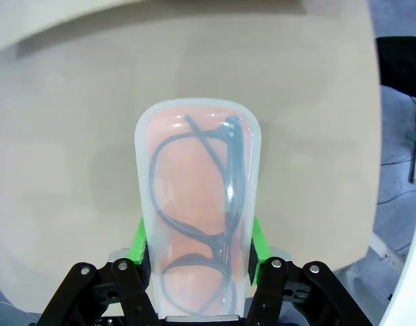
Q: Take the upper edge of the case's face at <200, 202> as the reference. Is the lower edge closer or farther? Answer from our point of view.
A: Farther.
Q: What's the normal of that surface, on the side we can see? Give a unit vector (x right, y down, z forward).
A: [0.02, 0.15, -0.99]
